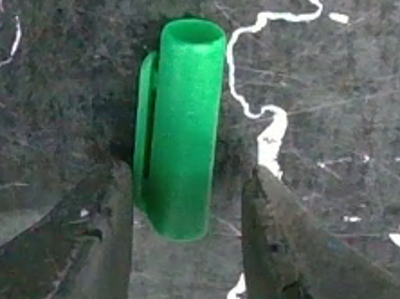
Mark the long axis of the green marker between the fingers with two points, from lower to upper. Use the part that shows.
[167, 239] and [189, 18]

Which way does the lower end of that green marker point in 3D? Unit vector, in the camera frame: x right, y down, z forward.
(-0.10, 0.85, 0.51)

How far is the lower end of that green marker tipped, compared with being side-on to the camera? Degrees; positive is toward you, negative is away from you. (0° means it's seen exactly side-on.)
-30

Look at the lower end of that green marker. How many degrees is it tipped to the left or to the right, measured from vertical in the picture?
left by 6 degrees

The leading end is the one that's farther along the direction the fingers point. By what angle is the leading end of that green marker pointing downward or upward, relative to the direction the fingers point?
up by 66 degrees

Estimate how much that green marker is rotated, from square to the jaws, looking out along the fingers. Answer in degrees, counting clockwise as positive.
6

